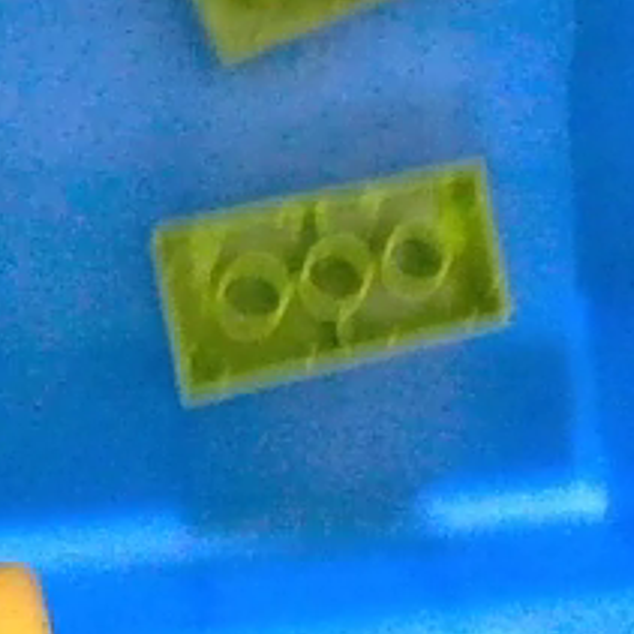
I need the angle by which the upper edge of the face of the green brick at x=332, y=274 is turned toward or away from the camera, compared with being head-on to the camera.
Toward the camera by 3°
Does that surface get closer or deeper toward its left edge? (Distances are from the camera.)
Closer
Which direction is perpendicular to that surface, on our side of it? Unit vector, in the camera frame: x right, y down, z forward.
[0.14, 0.08, -0.99]
